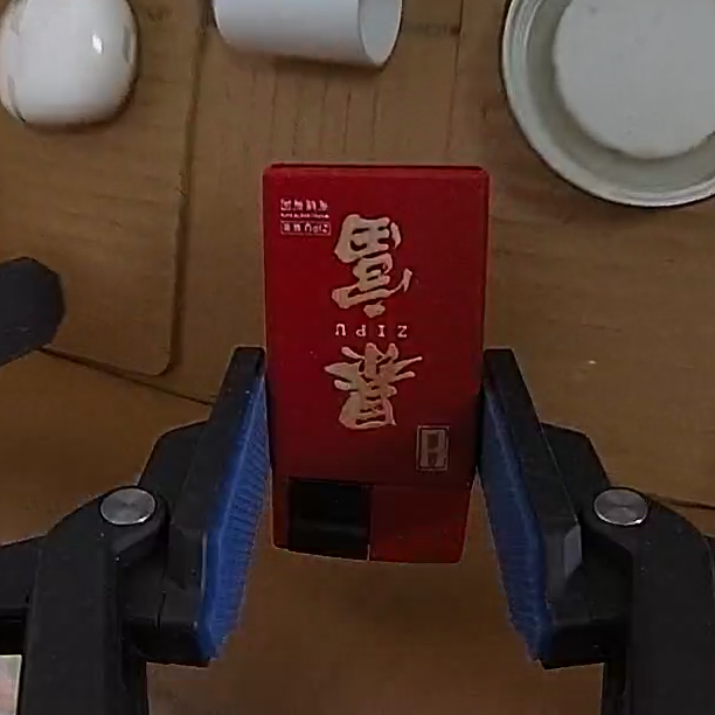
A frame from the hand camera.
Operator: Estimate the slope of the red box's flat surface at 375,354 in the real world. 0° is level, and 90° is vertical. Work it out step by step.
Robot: Normal (right, down, forward): (-0.17, 0.35, -0.92)
Up: (-0.37, 0.29, -0.88)
Result: 12 deg
